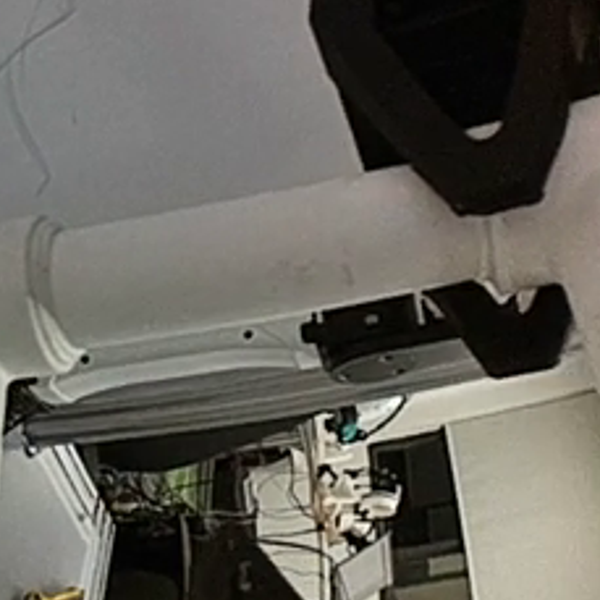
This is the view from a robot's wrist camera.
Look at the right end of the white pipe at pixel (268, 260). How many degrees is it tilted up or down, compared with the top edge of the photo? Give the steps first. Ends: right (483, 212); left (52, 300)
Result: 11° up.
